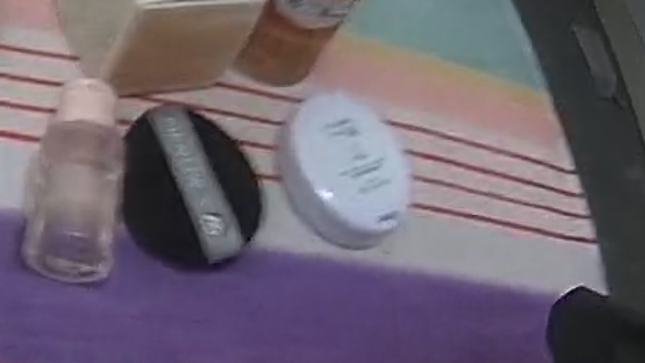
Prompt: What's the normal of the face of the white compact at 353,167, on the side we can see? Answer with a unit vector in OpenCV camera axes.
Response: x=0.51, y=-0.47, z=-0.72

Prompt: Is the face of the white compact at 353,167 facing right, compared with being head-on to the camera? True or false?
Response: True.

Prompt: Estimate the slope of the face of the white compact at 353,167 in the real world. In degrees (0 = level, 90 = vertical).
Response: 2 degrees.

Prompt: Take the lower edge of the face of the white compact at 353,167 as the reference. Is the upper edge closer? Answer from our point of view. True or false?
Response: False.

